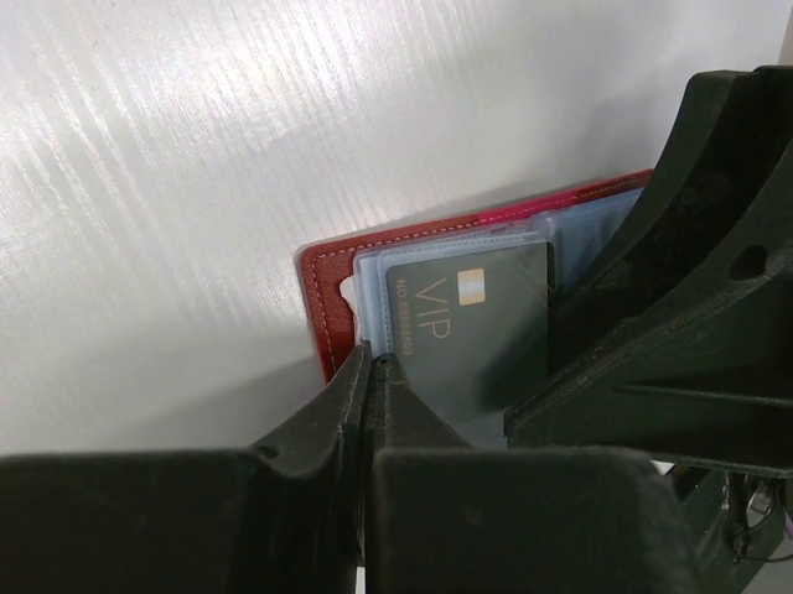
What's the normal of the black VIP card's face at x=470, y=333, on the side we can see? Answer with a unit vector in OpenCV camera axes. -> [0.26, 0.23, -0.94]
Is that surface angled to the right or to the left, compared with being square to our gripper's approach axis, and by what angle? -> 19 deg right.
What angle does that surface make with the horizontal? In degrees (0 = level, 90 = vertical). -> 15 deg.
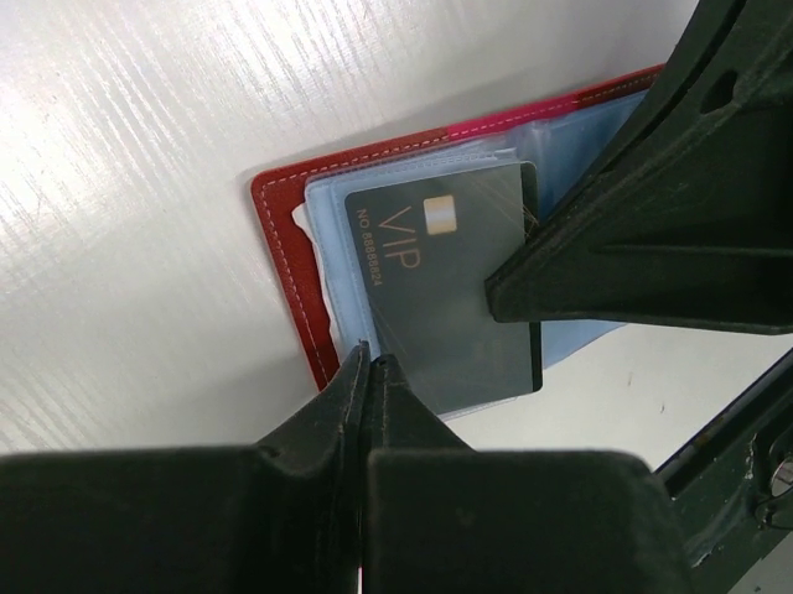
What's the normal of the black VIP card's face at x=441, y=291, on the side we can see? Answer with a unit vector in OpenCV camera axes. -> [0.23, 0.34, -0.91]
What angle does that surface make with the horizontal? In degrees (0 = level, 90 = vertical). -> 13 deg.
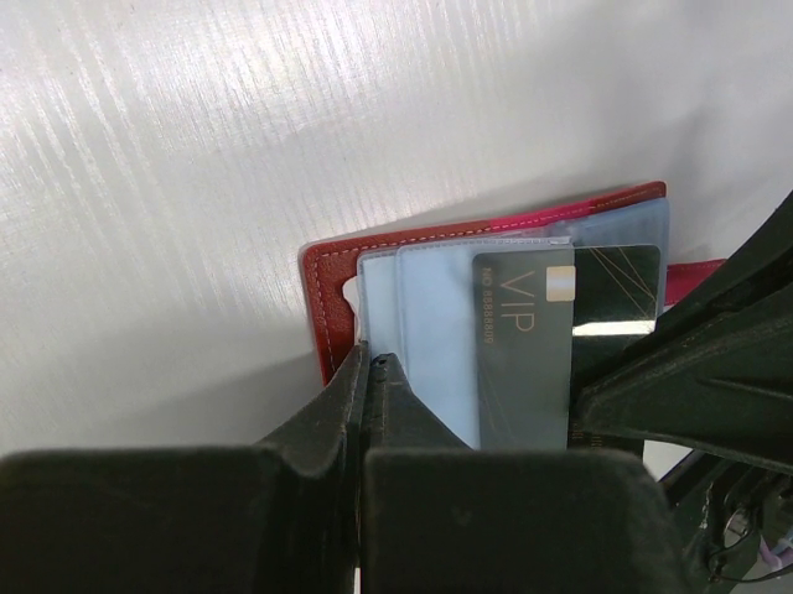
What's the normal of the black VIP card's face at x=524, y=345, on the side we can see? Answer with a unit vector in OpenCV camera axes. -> [-0.07, 0.25, -0.97]
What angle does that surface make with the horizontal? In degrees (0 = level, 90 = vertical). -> 34 deg.
